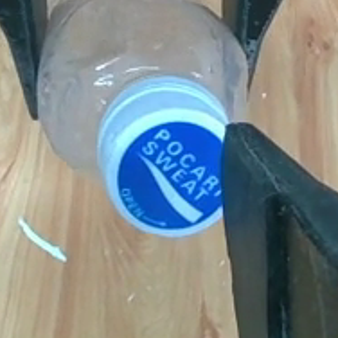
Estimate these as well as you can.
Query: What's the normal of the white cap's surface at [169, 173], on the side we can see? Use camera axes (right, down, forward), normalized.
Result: x=0.12, y=0.41, z=-0.90
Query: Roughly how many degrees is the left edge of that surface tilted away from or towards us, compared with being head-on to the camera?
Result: Towards us by 8°
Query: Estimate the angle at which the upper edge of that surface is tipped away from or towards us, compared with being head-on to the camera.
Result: Towards us by 25°
